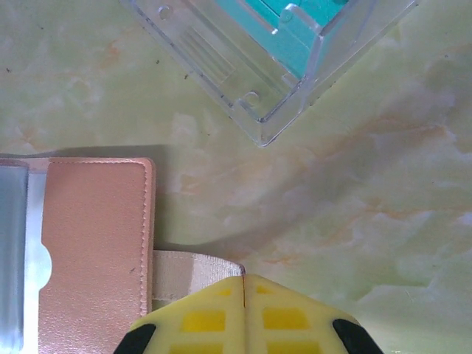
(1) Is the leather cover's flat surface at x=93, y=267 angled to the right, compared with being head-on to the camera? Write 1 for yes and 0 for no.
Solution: 0
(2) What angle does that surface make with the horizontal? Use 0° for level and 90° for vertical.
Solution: 2°
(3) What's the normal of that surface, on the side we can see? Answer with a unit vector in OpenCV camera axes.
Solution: [-0.21, -0.06, -0.97]
